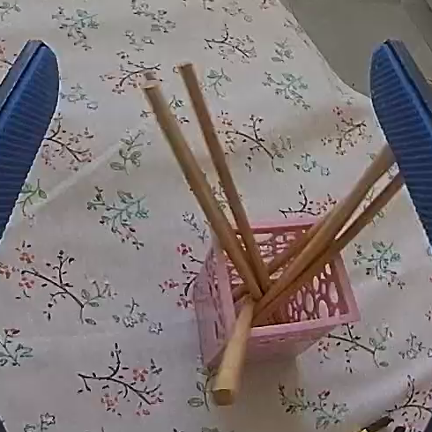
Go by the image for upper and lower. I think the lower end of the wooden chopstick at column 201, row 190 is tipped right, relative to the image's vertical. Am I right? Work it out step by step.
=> Ends: lower column 257, row 294; upper column 149, row 83
Result: yes
